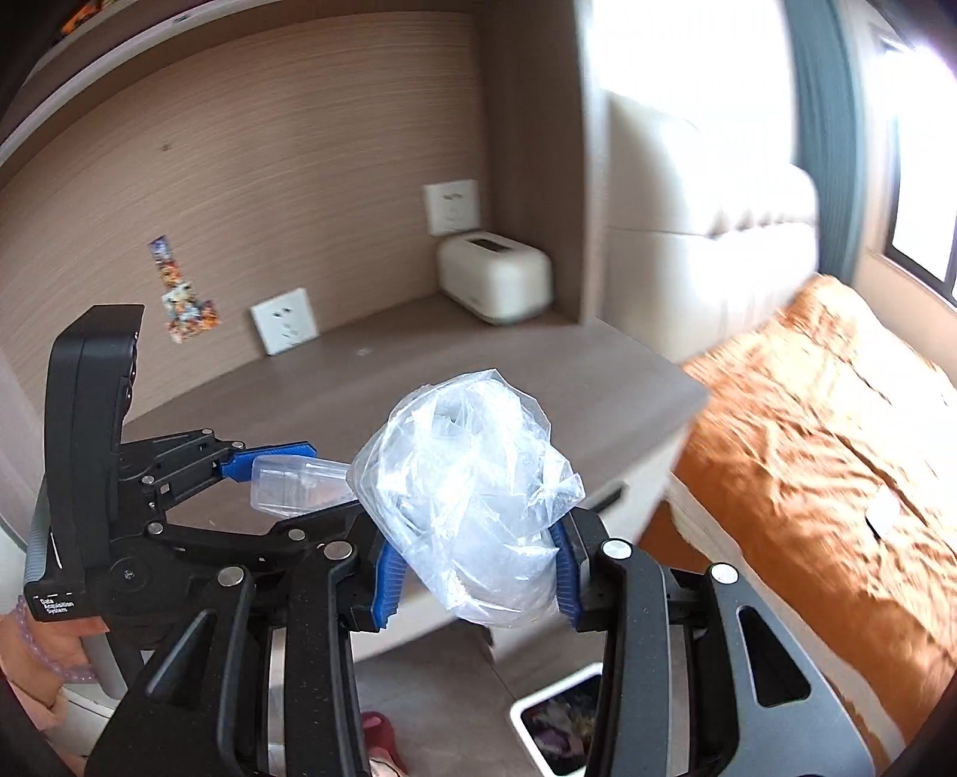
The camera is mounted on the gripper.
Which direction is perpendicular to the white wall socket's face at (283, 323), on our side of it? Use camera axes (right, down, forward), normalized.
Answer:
x=0.52, y=0.50, z=-0.69
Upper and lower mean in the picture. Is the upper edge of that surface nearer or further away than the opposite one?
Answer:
Nearer.
